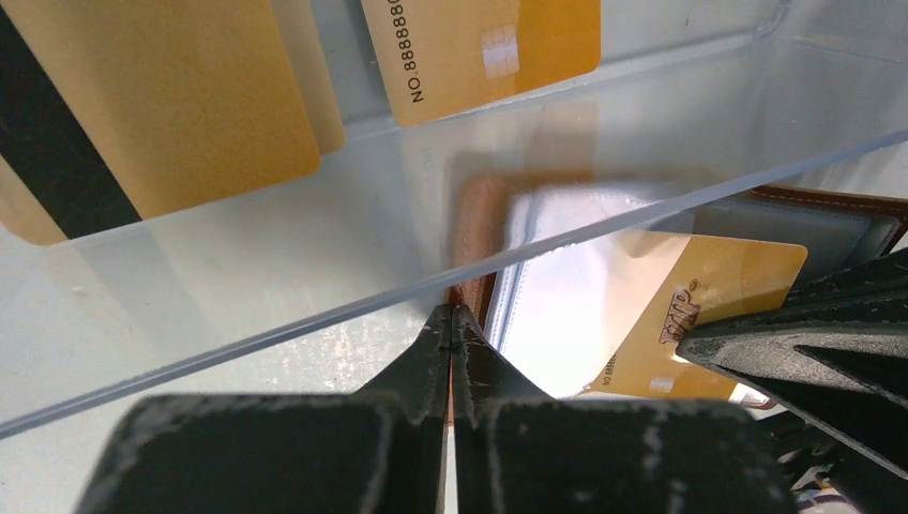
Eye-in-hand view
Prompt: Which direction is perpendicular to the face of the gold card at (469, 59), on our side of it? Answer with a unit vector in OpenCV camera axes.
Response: [0.31, 0.53, -0.79]

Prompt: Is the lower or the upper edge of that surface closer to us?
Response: The upper edge.

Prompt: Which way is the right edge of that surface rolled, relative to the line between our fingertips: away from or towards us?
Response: Away from us.

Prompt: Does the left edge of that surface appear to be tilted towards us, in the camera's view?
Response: Yep.

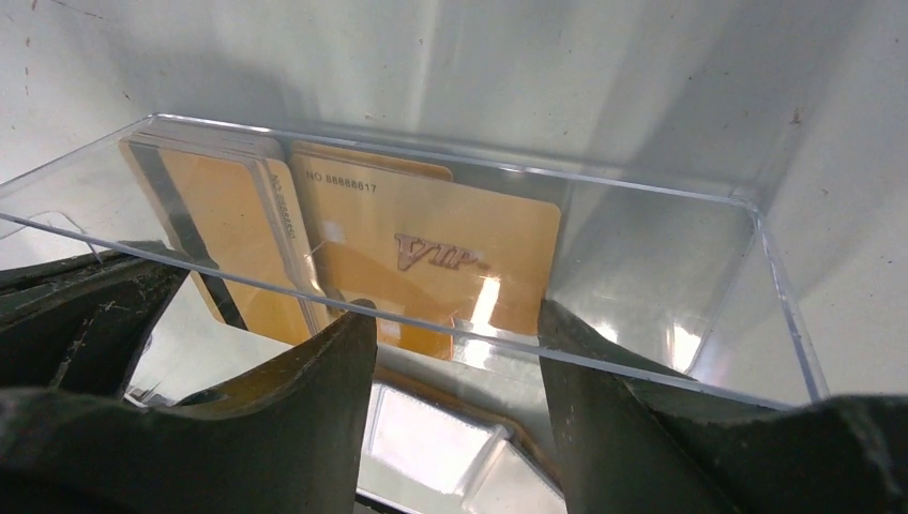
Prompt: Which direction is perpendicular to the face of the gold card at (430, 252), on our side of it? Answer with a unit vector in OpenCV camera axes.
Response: [-0.25, 0.41, -0.87]

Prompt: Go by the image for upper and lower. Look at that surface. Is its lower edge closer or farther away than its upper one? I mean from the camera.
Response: Farther away.

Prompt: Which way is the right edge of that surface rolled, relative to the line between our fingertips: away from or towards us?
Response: Towards us.

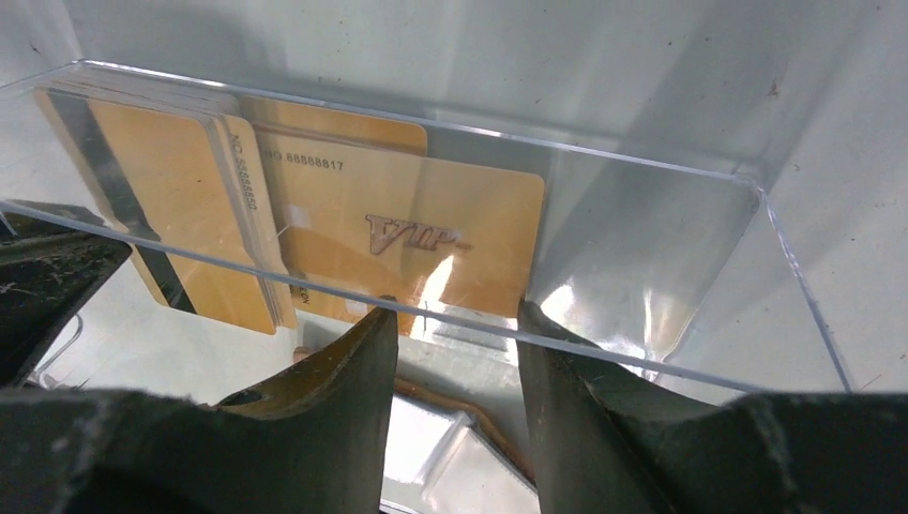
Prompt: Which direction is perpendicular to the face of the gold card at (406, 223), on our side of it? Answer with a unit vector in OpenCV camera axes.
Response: [-0.20, 0.54, -0.82]

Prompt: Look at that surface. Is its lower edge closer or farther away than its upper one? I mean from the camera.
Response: Farther away.

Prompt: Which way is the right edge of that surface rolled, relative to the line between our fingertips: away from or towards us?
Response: Towards us.

